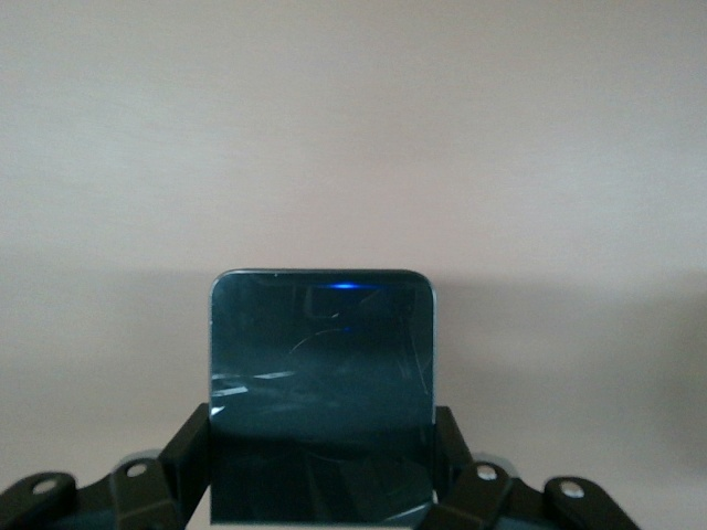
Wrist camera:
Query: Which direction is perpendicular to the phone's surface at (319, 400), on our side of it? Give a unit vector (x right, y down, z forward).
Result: (0.02, -0.05, -1.00)
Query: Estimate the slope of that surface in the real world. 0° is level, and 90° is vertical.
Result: 8 degrees
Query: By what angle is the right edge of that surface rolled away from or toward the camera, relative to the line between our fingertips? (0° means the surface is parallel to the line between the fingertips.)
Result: 1 degree away
